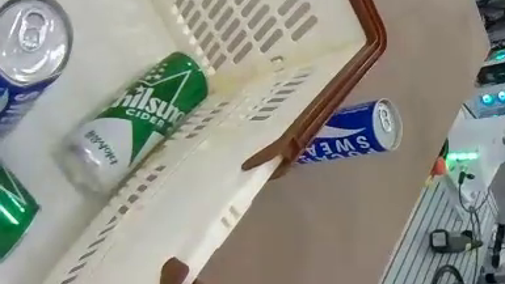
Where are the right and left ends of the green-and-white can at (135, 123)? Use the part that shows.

(199, 66) and (76, 184)

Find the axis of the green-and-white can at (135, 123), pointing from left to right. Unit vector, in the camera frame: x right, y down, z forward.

[0.53, -0.61, 0.59]

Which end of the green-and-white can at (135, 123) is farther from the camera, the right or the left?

Right

